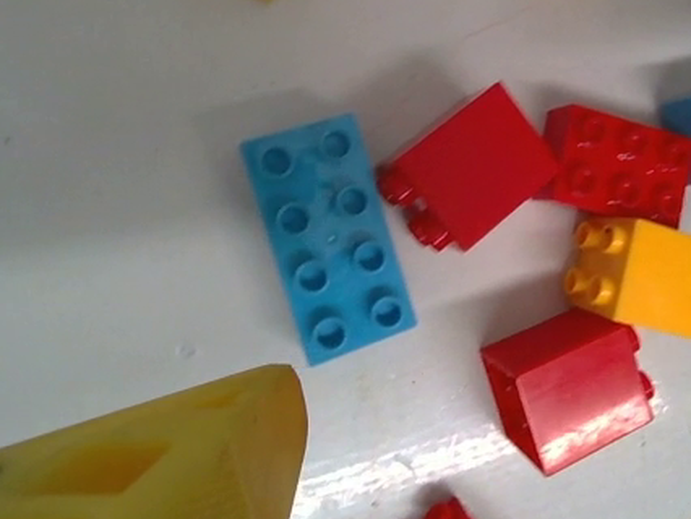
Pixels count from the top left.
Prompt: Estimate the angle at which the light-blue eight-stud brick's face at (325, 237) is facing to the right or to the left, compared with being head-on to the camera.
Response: 7° to the right

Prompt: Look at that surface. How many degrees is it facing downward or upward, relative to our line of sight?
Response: 6° downward

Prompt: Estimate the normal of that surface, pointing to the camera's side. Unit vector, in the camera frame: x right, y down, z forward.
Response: (0.14, 0.13, -0.98)

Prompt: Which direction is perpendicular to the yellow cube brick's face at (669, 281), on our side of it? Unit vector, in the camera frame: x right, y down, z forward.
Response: (0.12, 0.10, -0.99)

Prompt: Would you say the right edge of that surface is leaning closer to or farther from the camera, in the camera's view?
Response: farther from the camera

